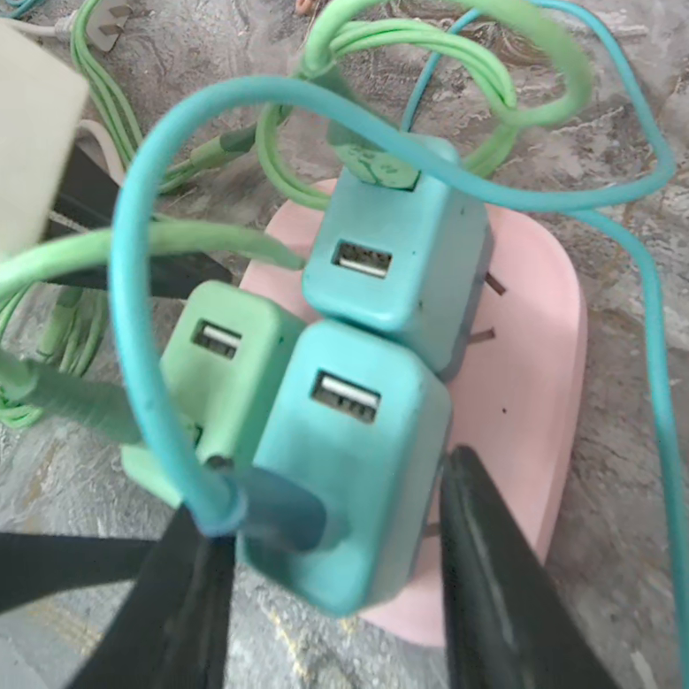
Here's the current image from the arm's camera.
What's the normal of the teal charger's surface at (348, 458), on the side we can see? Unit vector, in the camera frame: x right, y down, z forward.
(-0.29, -0.25, -0.92)
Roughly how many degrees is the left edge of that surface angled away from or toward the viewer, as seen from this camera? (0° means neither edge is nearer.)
17 deg away from the viewer
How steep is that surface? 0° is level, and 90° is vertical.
5 deg
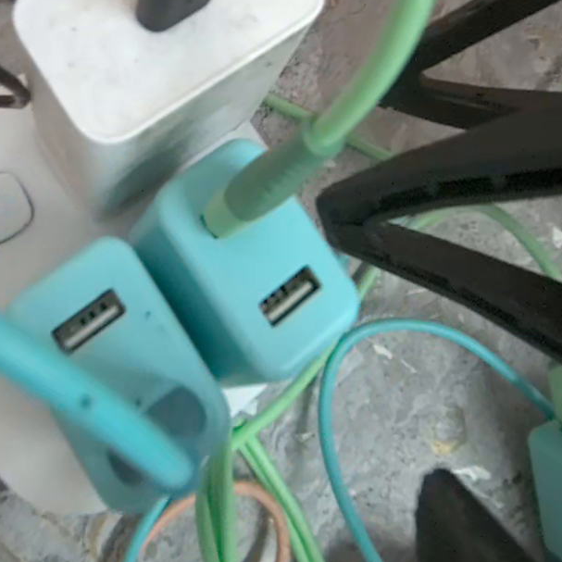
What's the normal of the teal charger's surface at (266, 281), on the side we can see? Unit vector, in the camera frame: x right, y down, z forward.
(0.35, -0.07, -0.93)
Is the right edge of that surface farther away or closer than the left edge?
Farther away
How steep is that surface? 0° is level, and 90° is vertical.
3 deg
